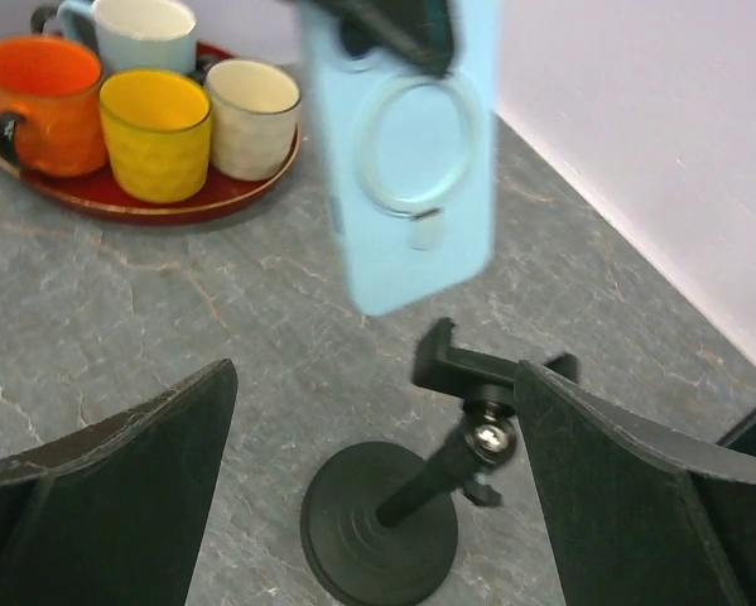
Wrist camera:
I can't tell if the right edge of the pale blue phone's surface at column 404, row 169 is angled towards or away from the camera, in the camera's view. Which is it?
away
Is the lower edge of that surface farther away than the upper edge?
yes
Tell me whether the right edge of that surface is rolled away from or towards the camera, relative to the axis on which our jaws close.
away
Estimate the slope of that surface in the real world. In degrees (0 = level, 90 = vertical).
65°
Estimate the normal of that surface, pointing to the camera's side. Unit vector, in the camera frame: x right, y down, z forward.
x=0.43, y=0.49, z=-0.76
